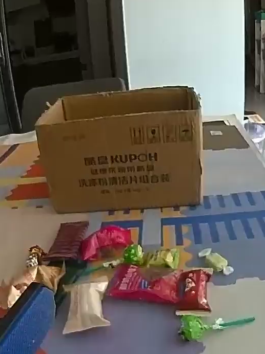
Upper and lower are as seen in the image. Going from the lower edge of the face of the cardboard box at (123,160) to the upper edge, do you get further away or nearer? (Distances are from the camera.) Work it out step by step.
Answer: Normal (right, down, forward): [-0.08, 0.50, -0.86]
Result: Nearer
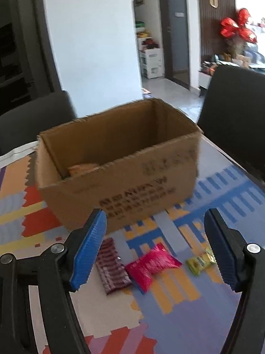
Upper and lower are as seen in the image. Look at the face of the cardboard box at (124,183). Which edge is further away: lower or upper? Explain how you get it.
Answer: Normal (right, down, forward): [0.35, 0.65, -0.68]
Result: The lower edge
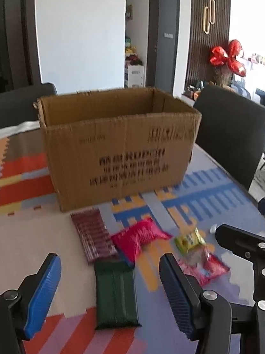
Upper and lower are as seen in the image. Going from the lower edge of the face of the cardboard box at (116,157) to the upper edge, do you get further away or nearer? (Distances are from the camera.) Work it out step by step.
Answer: Normal (right, down, forward): [0.38, 0.63, -0.68]
Result: Nearer
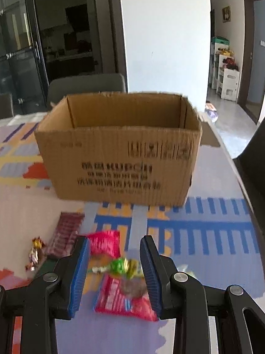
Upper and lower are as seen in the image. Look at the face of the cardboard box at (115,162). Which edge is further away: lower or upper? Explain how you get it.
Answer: Normal (right, down, forward): [-0.10, 0.69, -0.71]
Result: The lower edge
